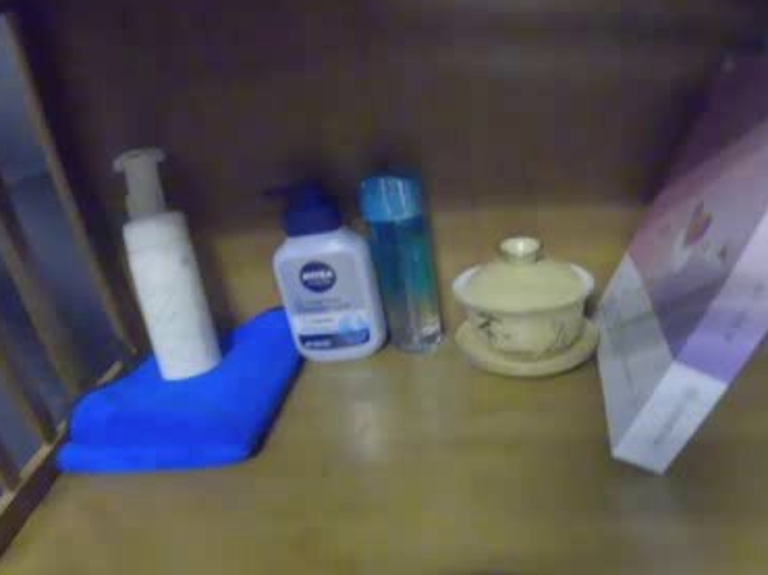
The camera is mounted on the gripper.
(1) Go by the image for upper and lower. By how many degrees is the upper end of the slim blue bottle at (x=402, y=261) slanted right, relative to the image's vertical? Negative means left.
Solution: -11
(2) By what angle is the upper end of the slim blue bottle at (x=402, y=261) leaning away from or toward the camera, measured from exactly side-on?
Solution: toward the camera by 22°
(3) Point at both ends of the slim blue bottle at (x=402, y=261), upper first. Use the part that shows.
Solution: (x=384, y=170) and (x=421, y=354)
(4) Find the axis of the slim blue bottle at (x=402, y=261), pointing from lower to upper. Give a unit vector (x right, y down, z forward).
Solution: x=-0.17, y=-0.90, z=-0.41
